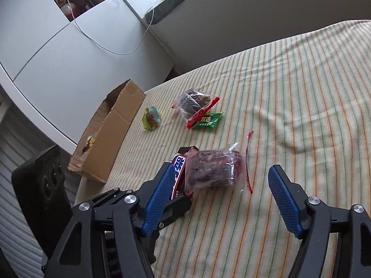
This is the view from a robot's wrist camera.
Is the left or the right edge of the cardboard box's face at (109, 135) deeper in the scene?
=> The right edge
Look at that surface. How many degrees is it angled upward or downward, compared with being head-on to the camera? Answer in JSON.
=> {"direction": "up", "degrees": 5}
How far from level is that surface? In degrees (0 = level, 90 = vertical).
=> 85 degrees
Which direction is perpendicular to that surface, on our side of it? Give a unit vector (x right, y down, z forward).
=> (0.80, -0.08, -0.59)
